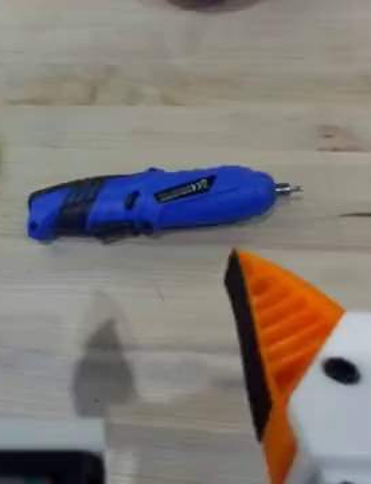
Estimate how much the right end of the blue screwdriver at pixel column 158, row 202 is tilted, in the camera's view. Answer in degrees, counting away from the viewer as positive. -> 0
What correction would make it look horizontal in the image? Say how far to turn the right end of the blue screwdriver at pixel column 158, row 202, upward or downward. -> Turn it downward by 5 deg.
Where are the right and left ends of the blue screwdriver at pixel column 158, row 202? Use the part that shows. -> column 300, row 188 and column 25, row 214
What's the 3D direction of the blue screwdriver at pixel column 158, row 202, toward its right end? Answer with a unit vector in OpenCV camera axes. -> (1.00, -0.08, 0.04)
